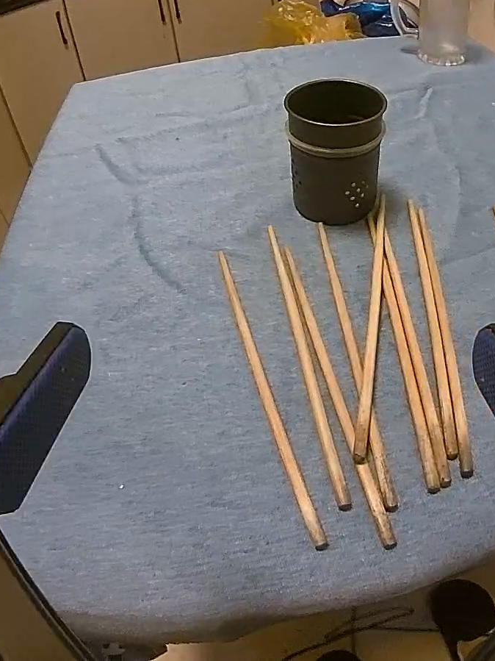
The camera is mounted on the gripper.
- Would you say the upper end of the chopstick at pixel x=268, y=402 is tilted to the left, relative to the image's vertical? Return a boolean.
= True
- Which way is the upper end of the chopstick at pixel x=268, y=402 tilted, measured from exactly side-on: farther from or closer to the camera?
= Farther
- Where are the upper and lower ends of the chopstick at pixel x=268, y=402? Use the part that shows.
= x=219, y=250 and x=323, y=550
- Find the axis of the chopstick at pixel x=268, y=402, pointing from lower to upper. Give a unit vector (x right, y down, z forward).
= [-0.25, -0.78, 0.58]
